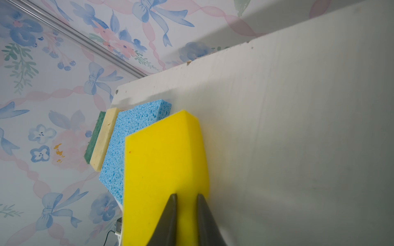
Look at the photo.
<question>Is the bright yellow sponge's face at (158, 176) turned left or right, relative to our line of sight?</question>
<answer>Left</answer>
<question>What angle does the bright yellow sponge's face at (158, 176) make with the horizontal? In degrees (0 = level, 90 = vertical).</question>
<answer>11°</answer>
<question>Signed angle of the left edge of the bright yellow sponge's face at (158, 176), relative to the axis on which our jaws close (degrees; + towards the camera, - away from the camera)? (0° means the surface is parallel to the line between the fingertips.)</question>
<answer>-34</answer>
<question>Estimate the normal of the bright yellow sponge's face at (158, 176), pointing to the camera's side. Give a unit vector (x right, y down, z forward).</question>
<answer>[-0.49, -0.29, -0.82]</answer>
